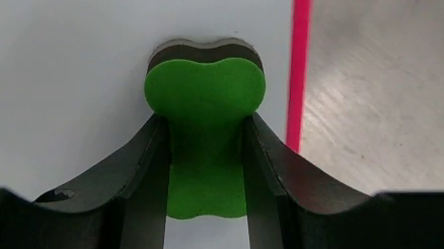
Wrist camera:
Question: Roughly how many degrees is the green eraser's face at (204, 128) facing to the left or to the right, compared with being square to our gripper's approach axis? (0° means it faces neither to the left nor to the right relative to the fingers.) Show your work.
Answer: Normal (right, down, forward): (0.01, 0.49, -0.87)
Fingers: (-0.01, -0.85, 0.53)
Result: 1 degree to the left.

